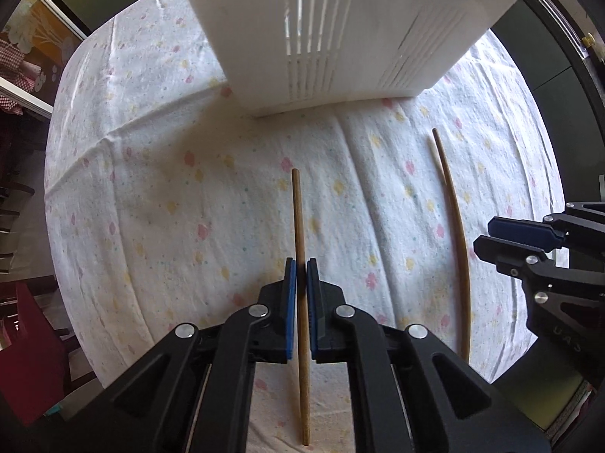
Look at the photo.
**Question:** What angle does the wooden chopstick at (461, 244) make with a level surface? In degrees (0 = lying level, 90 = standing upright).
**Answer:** 1°

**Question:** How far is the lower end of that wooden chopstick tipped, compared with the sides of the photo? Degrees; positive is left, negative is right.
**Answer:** -7

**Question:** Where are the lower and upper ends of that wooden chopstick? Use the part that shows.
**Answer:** (462, 363) and (432, 128)

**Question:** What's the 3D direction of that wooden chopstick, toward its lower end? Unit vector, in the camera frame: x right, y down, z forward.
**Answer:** (0.24, 0.97, 0.03)

